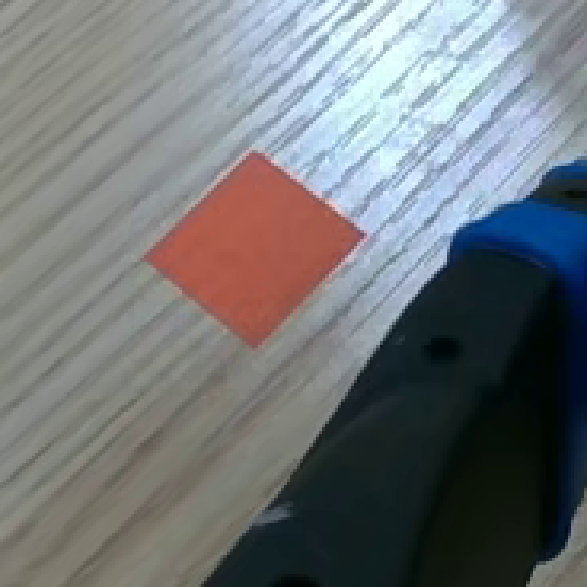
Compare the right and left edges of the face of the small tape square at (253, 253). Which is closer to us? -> right
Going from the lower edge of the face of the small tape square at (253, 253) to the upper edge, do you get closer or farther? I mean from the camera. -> farther
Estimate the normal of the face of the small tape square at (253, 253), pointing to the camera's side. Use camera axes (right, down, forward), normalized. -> x=-0.20, y=-0.31, z=-0.93
